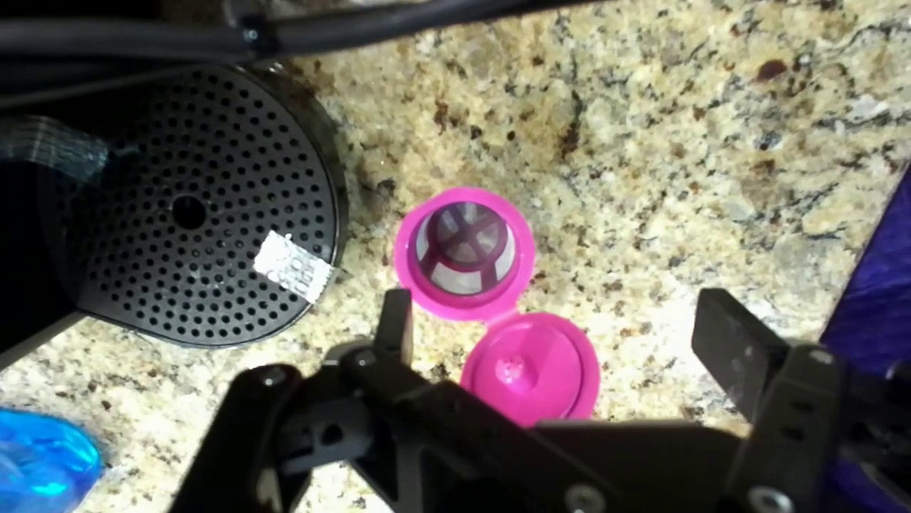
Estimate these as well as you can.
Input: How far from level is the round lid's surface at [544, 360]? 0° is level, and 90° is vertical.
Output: 56°
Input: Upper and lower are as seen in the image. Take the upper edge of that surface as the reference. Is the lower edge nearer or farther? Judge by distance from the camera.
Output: Nearer
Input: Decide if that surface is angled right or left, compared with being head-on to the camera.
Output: Left
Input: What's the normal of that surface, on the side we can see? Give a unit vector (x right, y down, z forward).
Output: (-0.41, -0.55, -0.73)
